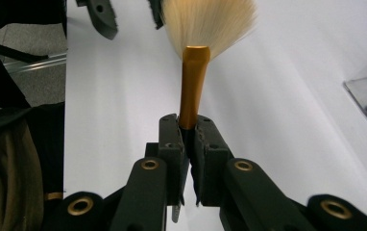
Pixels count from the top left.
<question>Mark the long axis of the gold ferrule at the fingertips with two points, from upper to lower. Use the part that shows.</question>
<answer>(197,45) and (186,129)</answer>
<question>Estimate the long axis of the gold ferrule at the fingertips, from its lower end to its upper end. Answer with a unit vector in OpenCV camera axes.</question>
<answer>(0.09, -0.81, -0.58)</answer>
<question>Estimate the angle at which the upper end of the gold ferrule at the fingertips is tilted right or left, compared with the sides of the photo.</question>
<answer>7 degrees right.</answer>
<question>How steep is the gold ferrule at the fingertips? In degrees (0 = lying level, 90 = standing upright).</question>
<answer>63 degrees.</answer>
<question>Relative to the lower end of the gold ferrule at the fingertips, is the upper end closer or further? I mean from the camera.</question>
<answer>Closer.</answer>
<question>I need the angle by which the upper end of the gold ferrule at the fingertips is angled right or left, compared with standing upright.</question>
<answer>5 degrees right.</answer>
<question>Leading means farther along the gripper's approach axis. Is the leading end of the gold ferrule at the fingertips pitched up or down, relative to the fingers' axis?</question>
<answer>Down.</answer>
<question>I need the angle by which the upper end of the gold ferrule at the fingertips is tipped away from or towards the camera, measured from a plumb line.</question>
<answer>27 degrees away from the camera.</answer>
